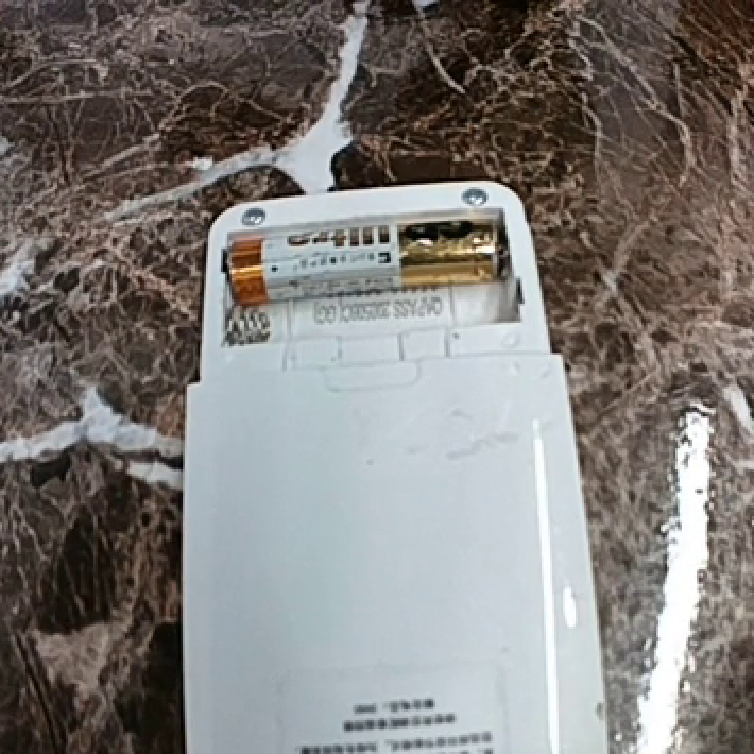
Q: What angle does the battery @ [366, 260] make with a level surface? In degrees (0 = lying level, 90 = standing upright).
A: 1 degree
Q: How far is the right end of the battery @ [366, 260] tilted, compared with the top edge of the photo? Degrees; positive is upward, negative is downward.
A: 5
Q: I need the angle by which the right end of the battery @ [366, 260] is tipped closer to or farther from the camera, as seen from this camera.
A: 2 degrees closer
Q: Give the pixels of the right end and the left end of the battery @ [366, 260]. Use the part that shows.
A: [506, 251] and [227, 276]
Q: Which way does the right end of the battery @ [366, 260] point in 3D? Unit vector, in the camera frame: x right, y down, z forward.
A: (1.00, -0.08, -0.04)
